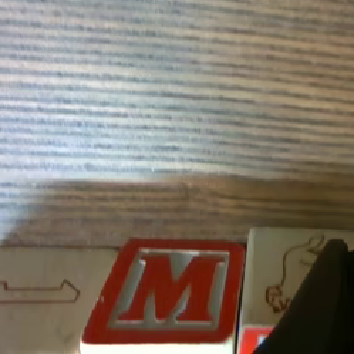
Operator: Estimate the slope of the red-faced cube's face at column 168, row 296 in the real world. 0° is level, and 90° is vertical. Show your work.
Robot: Normal (right, down, forward): [-0.04, -0.82, -0.57]
Up: [-0.19, 0.58, -0.79]
Result: 89 degrees
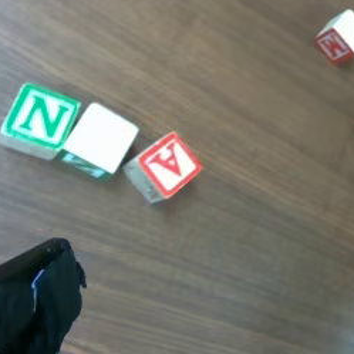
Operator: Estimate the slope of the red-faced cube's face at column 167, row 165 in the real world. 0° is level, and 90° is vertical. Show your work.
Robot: Normal (right, down, forward): [0.36, -0.13, -0.93]
Up: [0.34, -0.12, -0.93]
Result: 1 degree
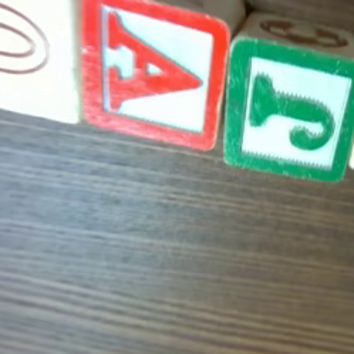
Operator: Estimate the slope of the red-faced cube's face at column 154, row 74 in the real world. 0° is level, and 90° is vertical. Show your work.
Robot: Normal (right, down, forward): [-0.24, 0.46, -0.85]
Up: [-0.24, 0.47, -0.85]
Result: 1 degree
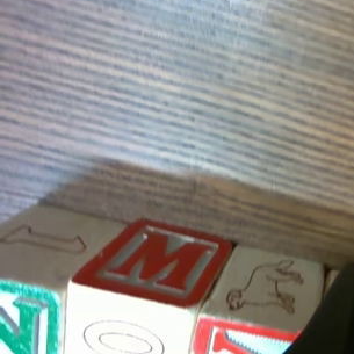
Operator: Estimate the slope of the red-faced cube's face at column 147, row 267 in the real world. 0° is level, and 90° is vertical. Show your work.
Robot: Normal (right, down, forward): [0.09, -0.88, -0.46]
Up: [-0.41, 0.40, -0.82]
Result: 90 degrees
